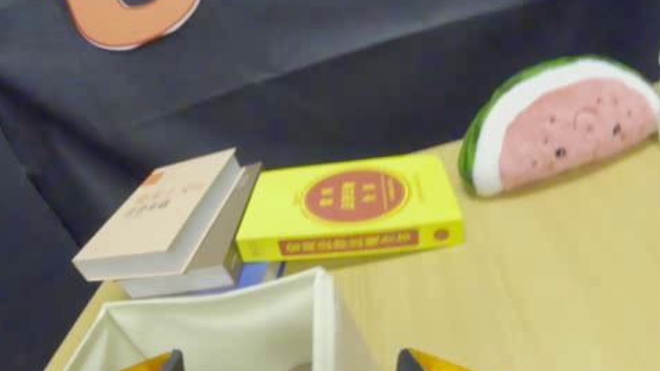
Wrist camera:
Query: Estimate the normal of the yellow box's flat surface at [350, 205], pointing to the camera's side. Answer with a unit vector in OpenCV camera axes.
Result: x=-0.14, y=-0.83, z=-0.54
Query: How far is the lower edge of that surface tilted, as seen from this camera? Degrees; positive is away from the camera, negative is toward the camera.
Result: -54
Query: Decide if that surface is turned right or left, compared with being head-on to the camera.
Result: left
